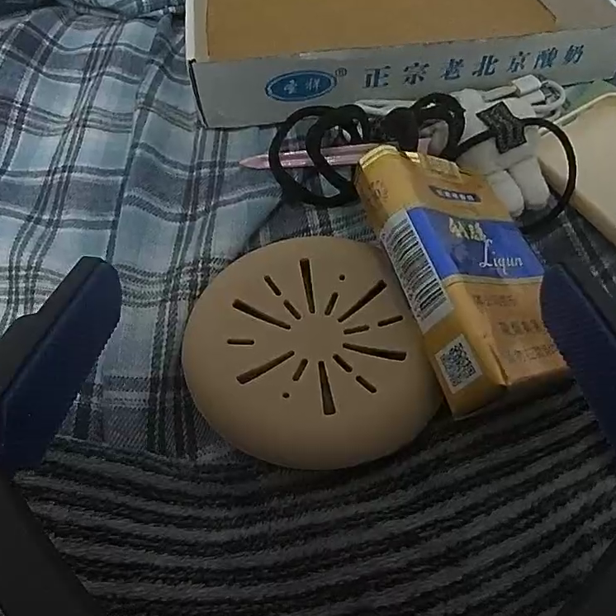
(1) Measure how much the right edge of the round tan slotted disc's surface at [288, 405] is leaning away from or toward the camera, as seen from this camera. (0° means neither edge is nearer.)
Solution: toward the camera by 6°
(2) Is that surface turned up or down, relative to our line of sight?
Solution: up
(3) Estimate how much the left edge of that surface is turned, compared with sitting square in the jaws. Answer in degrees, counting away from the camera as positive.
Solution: 2
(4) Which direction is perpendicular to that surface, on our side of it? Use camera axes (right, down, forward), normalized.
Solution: (-0.06, -0.52, -0.85)
